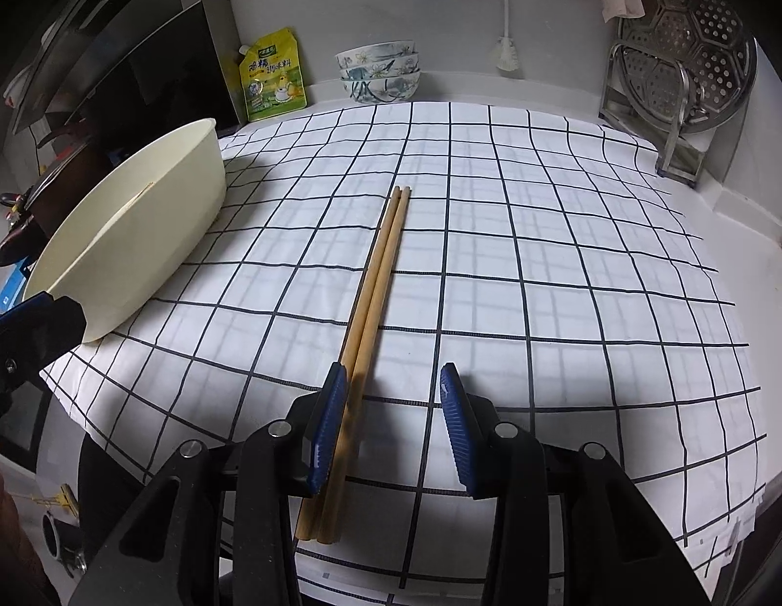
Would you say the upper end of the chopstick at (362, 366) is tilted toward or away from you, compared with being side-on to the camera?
Away

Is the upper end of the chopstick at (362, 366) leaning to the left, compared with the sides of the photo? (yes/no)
No

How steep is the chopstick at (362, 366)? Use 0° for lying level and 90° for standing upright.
0 degrees

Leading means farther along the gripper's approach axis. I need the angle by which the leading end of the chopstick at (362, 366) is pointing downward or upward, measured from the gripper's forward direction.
39 degrees up

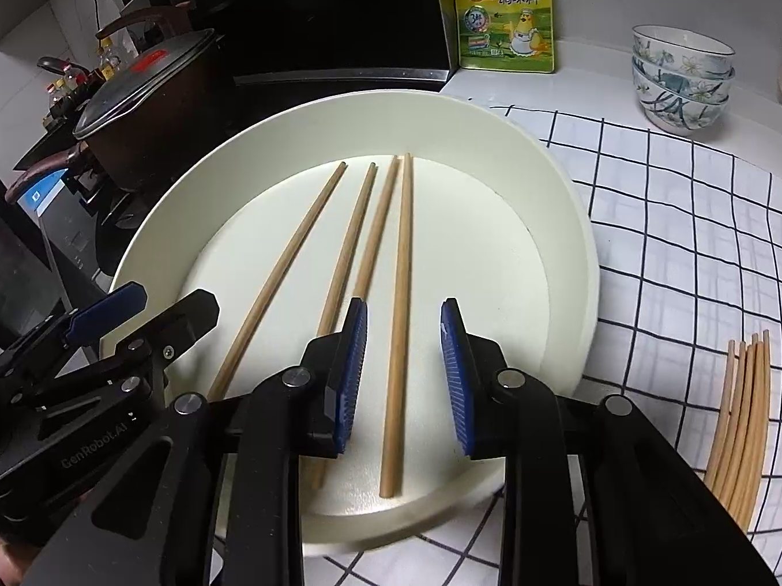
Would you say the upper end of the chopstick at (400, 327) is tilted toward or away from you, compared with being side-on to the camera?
Away

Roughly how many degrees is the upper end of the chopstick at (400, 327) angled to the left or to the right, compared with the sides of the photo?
3 degrees right

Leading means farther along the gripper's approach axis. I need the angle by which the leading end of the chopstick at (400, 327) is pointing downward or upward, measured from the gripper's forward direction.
36 degrees up

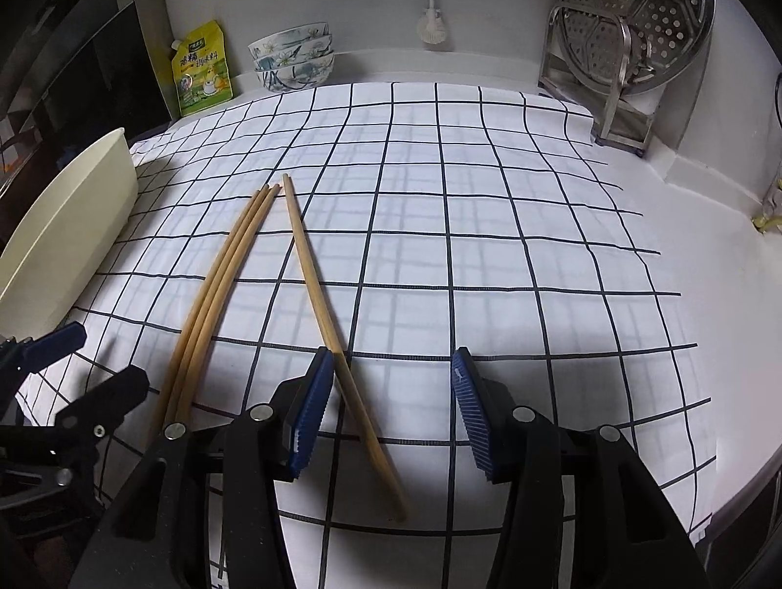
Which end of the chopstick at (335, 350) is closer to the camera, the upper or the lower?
Lower

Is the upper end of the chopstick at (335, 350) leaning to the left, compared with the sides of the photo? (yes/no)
Yes

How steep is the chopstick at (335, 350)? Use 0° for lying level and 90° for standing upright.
0 degrees

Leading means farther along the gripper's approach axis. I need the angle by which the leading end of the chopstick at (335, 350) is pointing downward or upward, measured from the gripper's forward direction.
39 degrees up

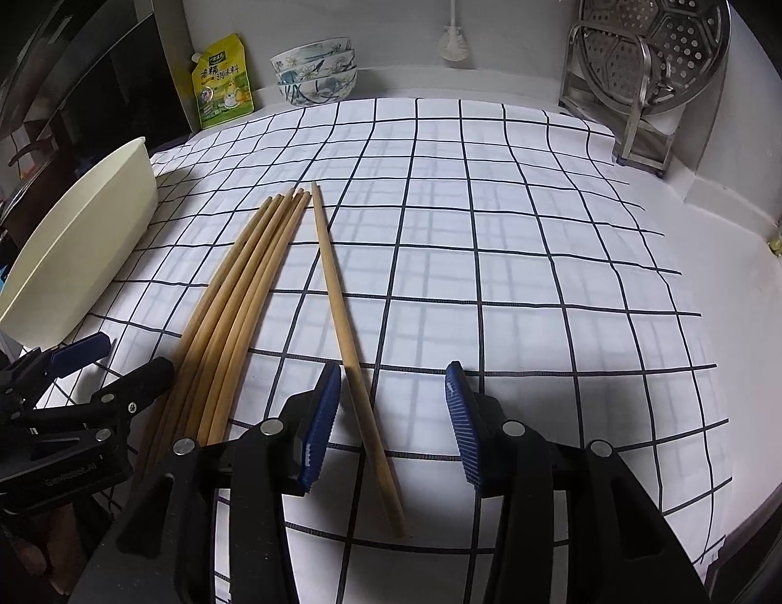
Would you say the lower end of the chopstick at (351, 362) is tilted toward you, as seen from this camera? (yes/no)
Yes

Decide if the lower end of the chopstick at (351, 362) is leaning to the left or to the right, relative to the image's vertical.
Right

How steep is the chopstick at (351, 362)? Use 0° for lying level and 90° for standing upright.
0 degrees

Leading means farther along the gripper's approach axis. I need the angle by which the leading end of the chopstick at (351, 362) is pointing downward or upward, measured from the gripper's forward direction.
38 degrees up

